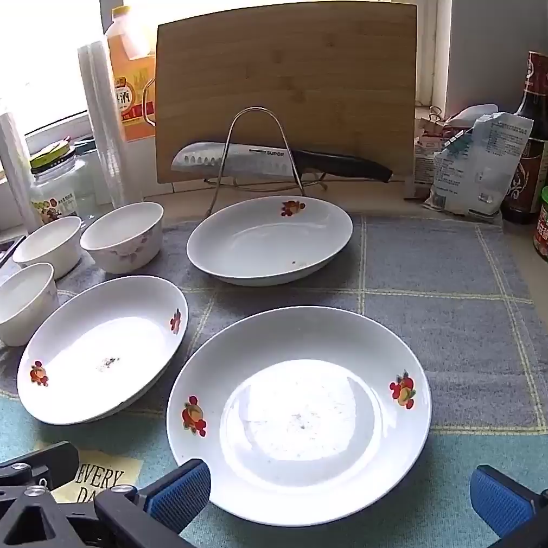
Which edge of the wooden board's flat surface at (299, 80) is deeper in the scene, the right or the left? Left.
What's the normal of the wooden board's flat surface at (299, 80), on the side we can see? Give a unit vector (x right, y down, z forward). [-0.19, 0.29, -0.94]
